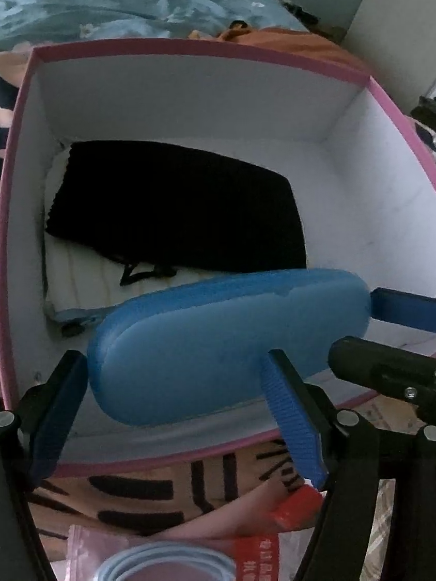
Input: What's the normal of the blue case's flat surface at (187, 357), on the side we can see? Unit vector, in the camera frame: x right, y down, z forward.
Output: x=0.42, y=0.13, z=-0.90
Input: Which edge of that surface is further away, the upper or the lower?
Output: Lower.
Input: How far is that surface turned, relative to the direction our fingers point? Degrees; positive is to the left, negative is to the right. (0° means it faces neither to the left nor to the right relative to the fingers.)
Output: -17
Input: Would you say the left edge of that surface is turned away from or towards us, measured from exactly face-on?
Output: Towards.
